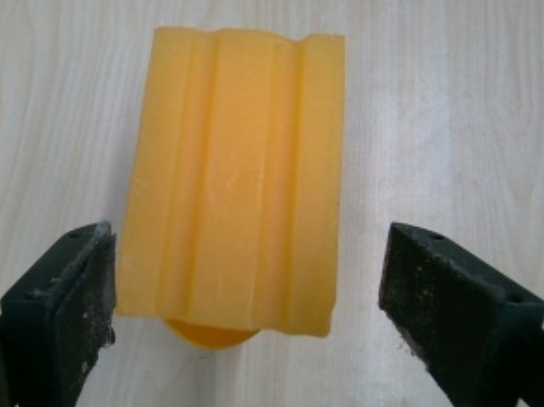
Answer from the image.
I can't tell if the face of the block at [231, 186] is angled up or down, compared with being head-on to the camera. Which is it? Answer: Up.
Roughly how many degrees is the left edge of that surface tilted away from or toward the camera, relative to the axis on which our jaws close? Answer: Away from the camera by 3°.
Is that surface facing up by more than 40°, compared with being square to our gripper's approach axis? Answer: No.
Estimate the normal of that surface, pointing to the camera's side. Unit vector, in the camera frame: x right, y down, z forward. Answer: x=0.09, y=-0.26, z=-0.96
